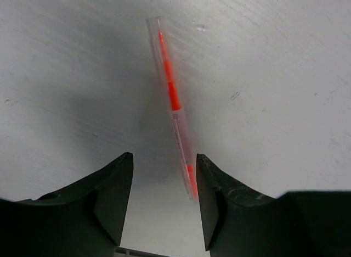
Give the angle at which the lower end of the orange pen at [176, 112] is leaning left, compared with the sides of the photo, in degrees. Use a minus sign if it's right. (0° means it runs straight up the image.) -13
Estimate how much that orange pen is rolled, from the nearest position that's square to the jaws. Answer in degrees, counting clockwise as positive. -12
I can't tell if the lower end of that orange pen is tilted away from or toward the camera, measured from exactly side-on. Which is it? Away
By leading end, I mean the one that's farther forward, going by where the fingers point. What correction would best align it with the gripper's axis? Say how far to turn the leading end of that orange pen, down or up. Turn it 75 degrees down
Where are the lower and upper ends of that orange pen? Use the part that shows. [195, 200] and [155, 17]
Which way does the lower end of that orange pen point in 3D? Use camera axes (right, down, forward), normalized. [0.19, 0.81, 0.55]
